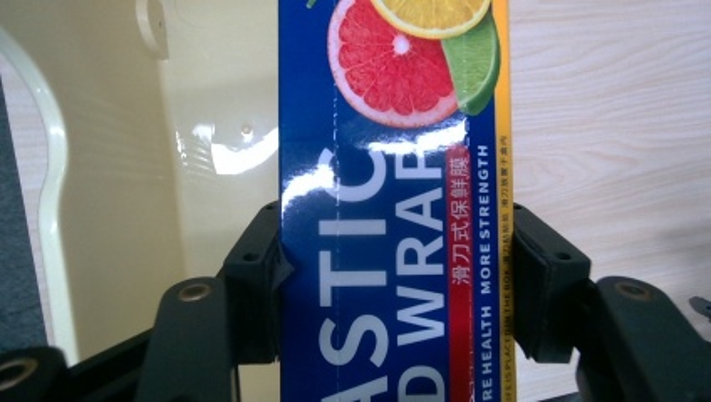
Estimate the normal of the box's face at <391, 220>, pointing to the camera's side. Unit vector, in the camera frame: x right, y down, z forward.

x=0.03, y=-0.04, z=-1.00

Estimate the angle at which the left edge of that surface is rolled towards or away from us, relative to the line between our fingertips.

Towards by 2 deg.

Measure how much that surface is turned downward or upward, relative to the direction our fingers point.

Up by 20 deg.

